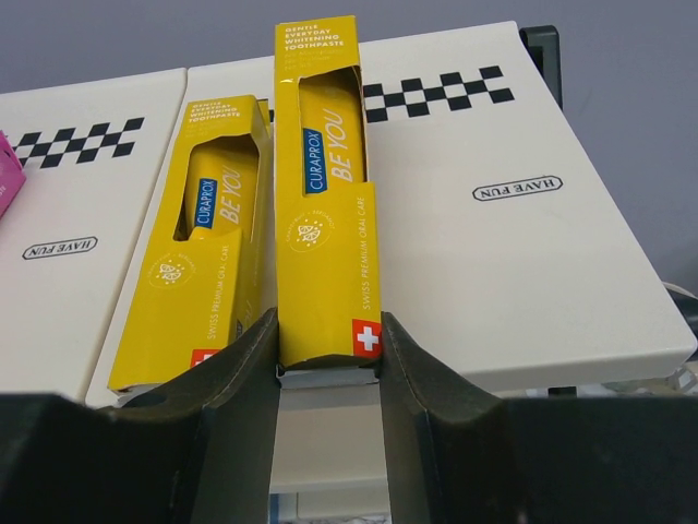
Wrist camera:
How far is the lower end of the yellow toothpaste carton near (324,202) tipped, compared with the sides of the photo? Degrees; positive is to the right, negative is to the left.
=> 3
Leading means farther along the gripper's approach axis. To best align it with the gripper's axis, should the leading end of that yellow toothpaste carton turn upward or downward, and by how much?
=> turn it 13° downward
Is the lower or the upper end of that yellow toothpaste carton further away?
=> the upper end
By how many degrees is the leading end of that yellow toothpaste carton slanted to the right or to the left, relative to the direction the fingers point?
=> 4° to the left
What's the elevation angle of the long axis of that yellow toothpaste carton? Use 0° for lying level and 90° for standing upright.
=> 9°
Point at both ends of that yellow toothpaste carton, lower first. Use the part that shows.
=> (331,367) and (316,17)
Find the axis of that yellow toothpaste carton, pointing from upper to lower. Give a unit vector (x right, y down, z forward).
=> [0.06, 0.88, -0.47]
